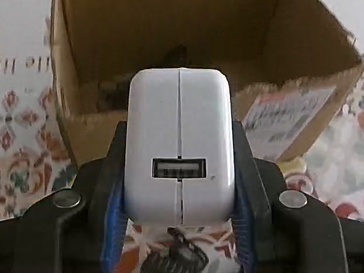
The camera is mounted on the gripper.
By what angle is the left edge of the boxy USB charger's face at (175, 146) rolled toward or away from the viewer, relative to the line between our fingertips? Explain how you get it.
Normal (right, down, forward): x=0.03, y=-0.14, z=-0.99
Line between the fingertips: x=1.00, y=0.00, z=0.02
Result: Toward by 1°.
